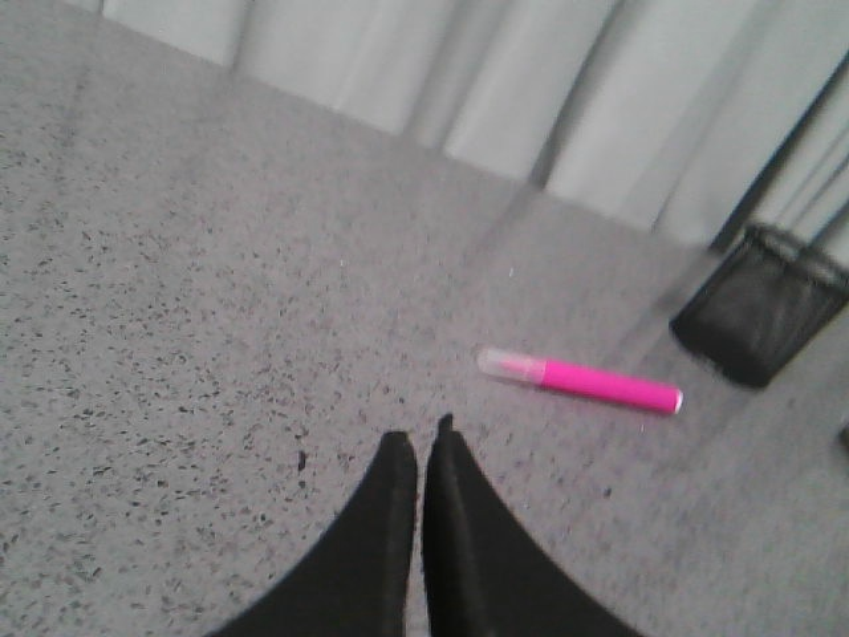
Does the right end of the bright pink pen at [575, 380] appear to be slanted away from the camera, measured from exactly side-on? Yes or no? Yes
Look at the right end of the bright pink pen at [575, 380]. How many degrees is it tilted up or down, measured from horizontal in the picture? 12° down
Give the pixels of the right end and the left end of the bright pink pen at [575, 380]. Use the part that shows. [682, 402] and [477, 359]
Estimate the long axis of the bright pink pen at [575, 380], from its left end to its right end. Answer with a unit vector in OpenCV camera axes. [0.92, 0.20, 0.33]
